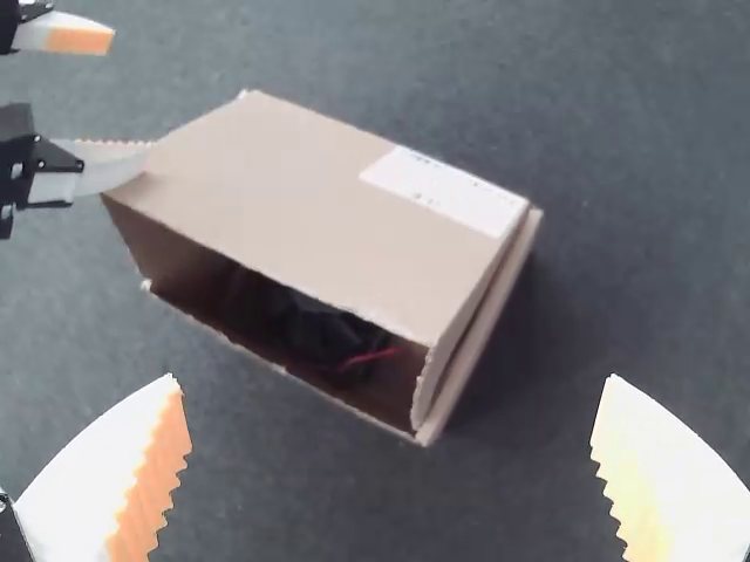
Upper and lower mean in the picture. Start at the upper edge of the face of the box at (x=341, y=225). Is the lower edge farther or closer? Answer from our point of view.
closer
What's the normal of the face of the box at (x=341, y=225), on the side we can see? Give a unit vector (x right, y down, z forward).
(0.11, -0.71, -0.69)
